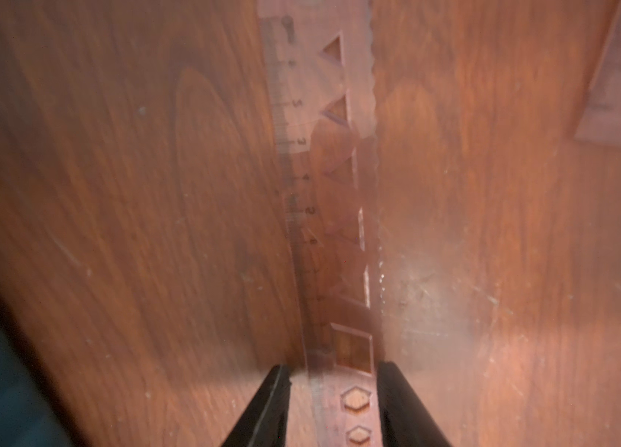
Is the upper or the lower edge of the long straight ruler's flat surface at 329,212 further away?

The lower edge.

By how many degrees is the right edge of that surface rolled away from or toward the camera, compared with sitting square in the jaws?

1° toward the camera.

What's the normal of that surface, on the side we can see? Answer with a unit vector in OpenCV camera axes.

[-0.12, 0.25, -0.96]

